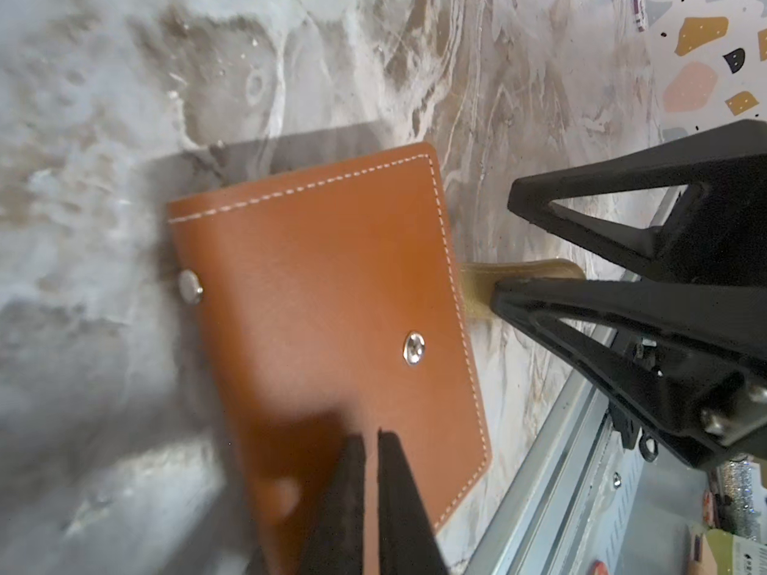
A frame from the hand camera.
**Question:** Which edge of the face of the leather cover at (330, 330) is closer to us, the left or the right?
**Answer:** Left.

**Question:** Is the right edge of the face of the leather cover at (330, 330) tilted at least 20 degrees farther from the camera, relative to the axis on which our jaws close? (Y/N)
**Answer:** Y

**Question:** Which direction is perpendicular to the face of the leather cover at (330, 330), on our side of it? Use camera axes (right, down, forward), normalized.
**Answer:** (0.69, 0.05, -0.72)

